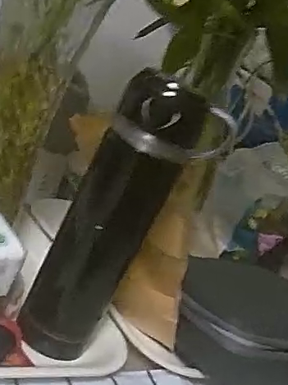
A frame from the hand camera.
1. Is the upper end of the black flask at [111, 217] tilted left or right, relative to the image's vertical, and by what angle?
28° right.
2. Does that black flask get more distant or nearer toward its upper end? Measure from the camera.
Nearer.
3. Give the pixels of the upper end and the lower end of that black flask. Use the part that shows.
[182, 82] and [39, 352]
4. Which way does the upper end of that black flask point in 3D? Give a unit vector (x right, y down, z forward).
(0.46, -0.85, -0.26)
